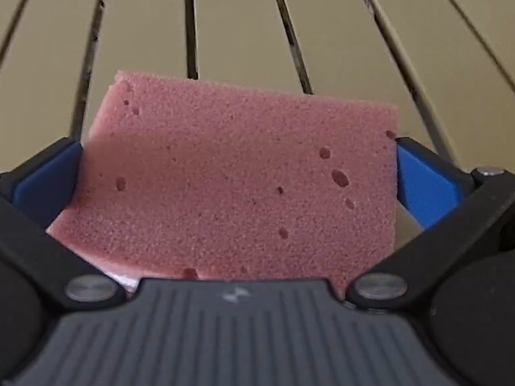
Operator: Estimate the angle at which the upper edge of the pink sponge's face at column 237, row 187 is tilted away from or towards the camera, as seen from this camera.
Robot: 24° away
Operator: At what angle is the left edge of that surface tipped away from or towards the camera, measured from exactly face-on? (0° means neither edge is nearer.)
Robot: 0°
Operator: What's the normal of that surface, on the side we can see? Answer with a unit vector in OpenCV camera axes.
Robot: [0.03, -0.39, -0.92]
